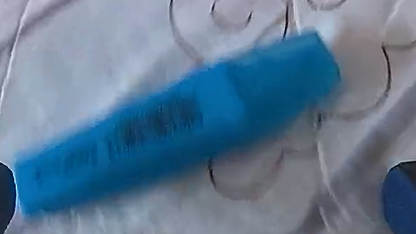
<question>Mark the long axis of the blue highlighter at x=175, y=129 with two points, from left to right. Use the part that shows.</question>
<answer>x=16, y=199 and x=331, y=52</answer>
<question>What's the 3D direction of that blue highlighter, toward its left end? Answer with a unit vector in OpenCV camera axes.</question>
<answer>[-0.90, 0.43, 0.01]</answer>
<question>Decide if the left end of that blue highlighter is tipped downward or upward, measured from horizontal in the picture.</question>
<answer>Down</answer>
